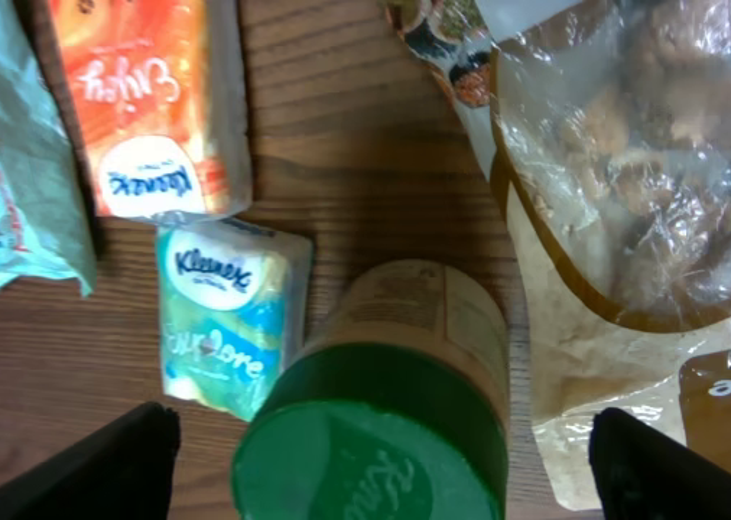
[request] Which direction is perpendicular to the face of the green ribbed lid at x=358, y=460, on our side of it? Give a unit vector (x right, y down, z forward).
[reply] [-0.25, 0.27, -0.93]
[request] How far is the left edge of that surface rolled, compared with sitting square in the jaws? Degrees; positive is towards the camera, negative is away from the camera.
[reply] -11
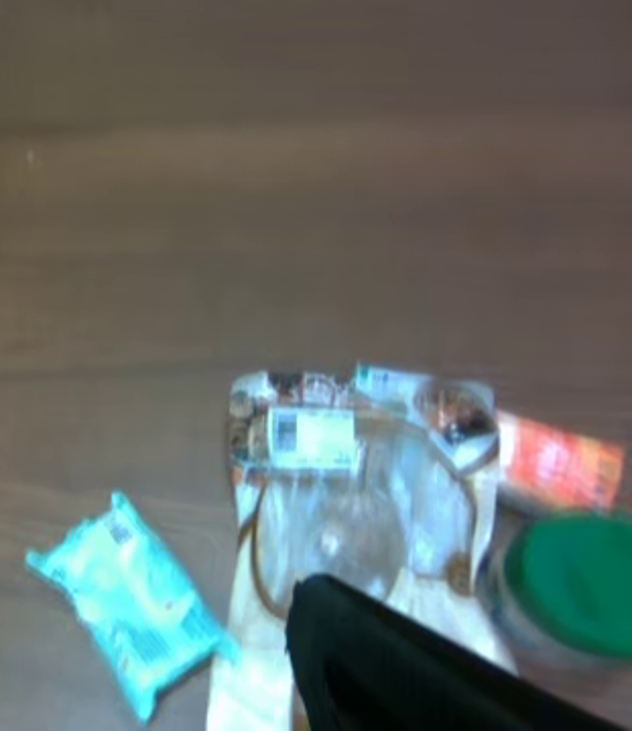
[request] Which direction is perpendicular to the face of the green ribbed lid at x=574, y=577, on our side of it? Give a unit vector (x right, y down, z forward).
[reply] [0.05, -0.53, -0.85]
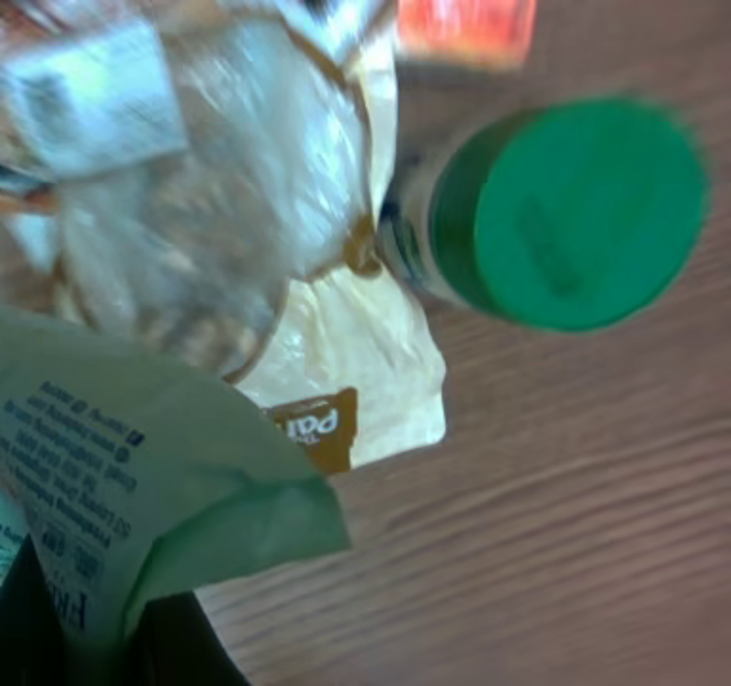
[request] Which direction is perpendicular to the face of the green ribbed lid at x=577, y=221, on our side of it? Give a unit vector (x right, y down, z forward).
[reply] [0.34, 0.22, -0.92]
